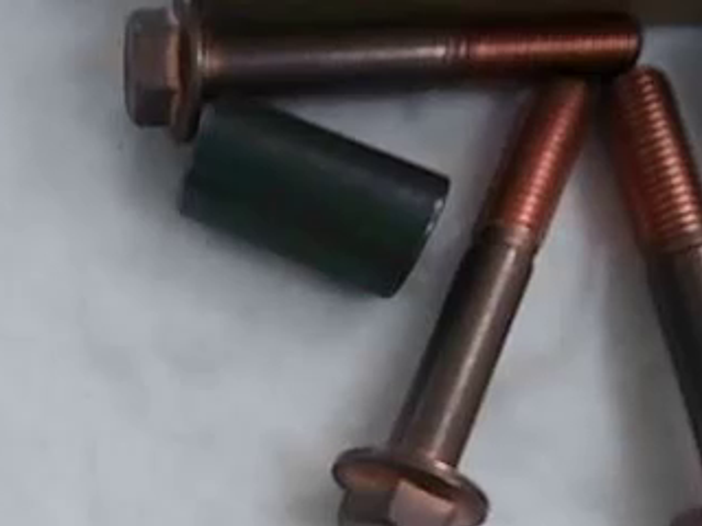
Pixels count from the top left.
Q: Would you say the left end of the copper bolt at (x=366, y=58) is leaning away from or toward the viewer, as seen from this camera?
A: toward the viewer
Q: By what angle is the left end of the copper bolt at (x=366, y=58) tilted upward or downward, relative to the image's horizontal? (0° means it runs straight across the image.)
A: 3 degrees downward
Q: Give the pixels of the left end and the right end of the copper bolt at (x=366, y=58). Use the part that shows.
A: (x=125, y=71) and (x=639, y=48)
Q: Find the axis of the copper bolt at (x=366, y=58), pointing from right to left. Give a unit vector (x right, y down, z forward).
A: [-0.93, 0.02, -0.37]
